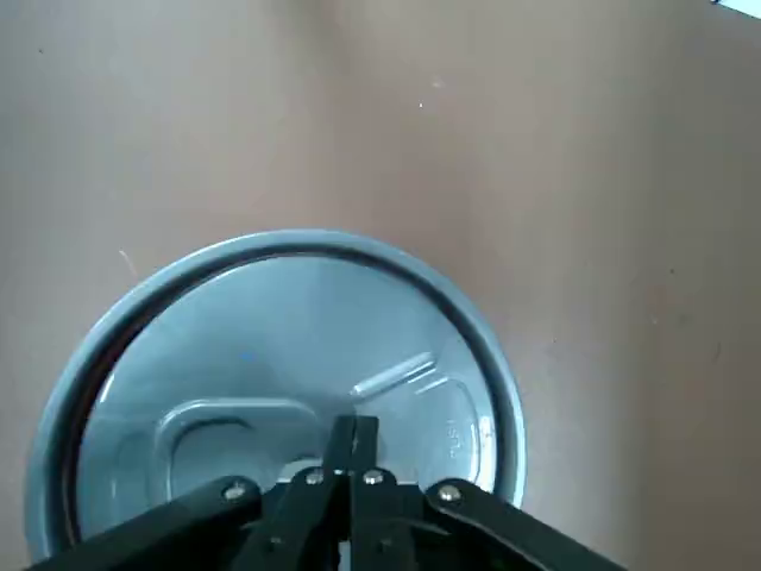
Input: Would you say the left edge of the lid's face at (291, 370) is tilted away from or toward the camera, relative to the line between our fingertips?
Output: toward
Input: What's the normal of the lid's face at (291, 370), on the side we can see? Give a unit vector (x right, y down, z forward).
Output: x=0.23, y=-0.09, z=-0.97
